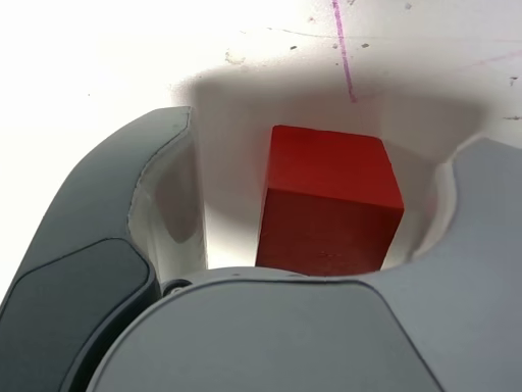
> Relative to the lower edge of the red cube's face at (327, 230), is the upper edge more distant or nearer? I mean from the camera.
nearer
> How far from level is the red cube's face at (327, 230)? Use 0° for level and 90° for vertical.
7 degrees
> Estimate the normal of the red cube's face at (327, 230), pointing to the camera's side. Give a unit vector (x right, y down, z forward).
[-0.11, 0.53, -0.84]
